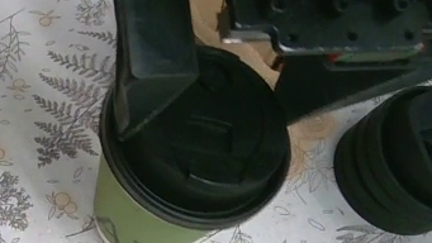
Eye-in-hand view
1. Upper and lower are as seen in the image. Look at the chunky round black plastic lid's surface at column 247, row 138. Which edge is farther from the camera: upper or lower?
Upper
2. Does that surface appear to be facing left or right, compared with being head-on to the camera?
Right
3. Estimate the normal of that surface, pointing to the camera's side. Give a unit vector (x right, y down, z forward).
(0.40, -0.47, -0.78)
